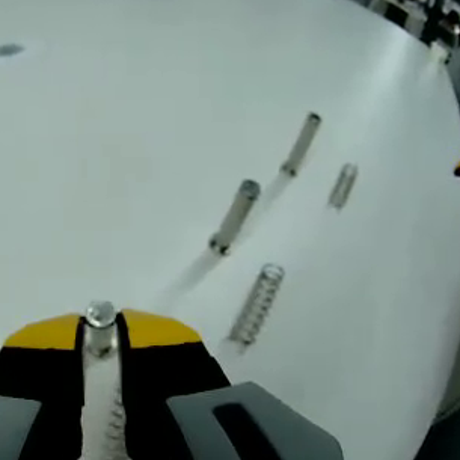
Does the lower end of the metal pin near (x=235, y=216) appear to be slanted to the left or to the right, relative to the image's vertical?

Left.

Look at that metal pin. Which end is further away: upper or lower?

Lower.

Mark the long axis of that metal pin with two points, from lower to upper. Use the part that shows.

(x=215, y=252) and (x=254, y=181)

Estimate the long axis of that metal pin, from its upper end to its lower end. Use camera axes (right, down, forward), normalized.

(-0.32, 0.56, 0.77)

